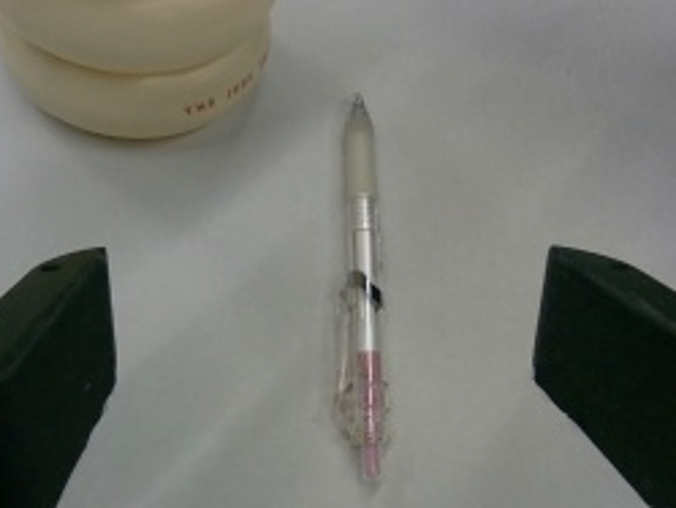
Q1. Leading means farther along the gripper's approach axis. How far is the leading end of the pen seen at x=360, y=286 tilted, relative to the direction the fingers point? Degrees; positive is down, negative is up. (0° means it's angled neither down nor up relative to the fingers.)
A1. -41

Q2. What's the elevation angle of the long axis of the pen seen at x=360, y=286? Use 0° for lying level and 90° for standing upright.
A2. 1 deg

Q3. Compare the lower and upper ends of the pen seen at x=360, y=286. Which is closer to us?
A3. The lower end

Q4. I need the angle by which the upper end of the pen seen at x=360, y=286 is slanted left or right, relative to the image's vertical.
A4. 1 deg left

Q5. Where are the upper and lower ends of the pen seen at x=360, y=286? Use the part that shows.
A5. x=358, y=96 and x=362, y=487

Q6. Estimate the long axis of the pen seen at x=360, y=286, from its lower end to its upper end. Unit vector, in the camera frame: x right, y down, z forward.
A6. x=0.01, y=-0.88, z=0.48

